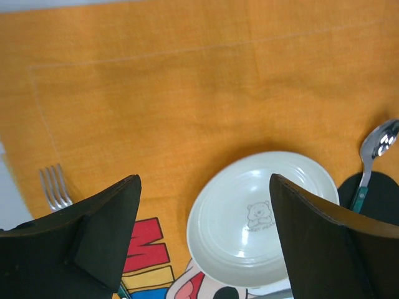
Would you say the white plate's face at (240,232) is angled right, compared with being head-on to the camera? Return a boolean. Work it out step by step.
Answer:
Normal (right, down, forward): [0.15, 0.31, -0.94]
Result: true
